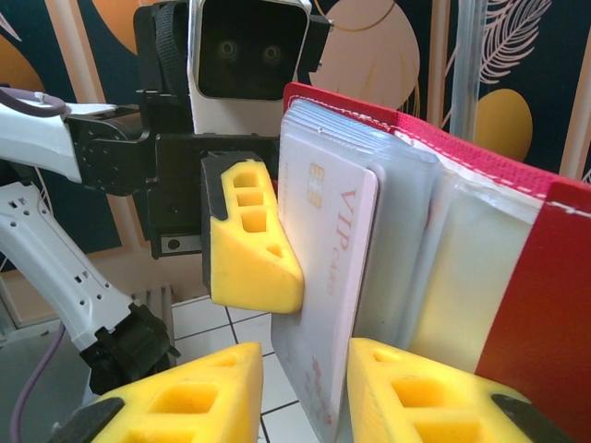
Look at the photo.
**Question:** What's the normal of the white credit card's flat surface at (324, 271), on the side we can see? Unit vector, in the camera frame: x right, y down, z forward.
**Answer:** [-0.91, 0.09, -0.40]

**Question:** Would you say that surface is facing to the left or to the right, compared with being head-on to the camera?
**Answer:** to the left

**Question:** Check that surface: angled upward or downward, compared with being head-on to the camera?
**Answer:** downward

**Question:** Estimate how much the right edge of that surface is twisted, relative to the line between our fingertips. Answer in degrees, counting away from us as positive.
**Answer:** -65

